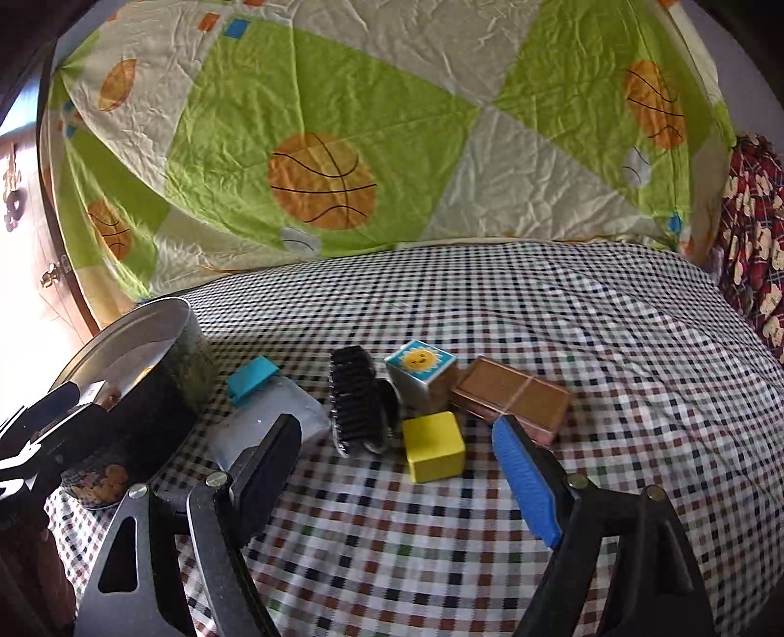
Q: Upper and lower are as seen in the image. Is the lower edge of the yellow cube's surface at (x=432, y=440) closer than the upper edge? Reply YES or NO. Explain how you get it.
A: Normal (right, down, forward): x=-0.14, y=-0.83, z=-0.53
Result: YES
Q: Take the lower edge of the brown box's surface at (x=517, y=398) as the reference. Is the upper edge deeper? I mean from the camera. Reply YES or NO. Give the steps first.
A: Normal (right, down, forward): x=-0.13, y=-0.85, z=-0.51
Result: YES
